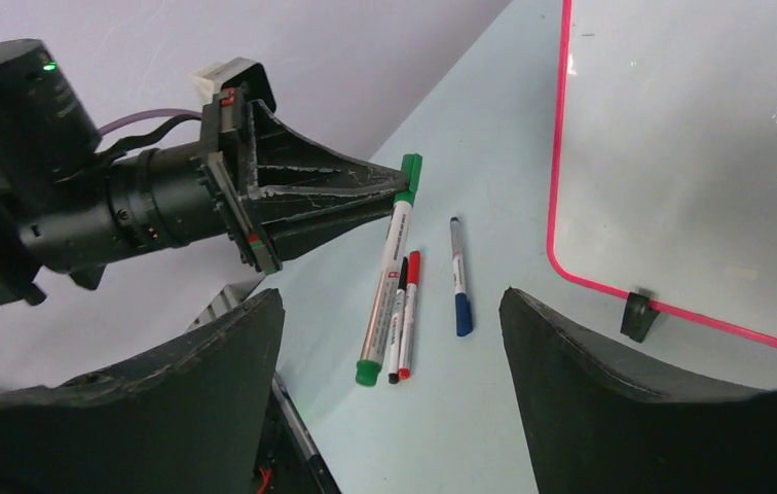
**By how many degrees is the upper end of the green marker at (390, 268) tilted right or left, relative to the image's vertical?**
right by 12°

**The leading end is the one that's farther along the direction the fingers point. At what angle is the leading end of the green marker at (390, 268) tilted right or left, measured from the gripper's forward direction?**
right by 9°

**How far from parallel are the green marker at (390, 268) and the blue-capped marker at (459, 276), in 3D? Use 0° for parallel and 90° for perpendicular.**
8°

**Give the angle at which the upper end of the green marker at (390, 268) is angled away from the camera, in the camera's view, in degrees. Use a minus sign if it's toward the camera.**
40

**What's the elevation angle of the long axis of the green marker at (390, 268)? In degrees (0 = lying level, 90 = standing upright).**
5°

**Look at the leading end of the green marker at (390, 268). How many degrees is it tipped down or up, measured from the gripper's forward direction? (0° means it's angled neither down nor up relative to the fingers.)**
down by 1°

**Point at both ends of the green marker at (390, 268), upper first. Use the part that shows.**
(414, 154) and (365, 385)

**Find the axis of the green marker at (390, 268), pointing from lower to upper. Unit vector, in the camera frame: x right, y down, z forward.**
x=0.17, y=-0.75, z=0.64

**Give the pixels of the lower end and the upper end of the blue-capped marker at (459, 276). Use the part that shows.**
(465, 335) and (453, 217)

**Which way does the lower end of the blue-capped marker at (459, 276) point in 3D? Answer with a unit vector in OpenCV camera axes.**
x=-0.03, y=0.74, z=-0.67

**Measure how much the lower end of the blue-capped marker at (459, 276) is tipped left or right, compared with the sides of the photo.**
right by 6°

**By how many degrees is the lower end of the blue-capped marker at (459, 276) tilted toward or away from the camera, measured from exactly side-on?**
toward the camera by 39°

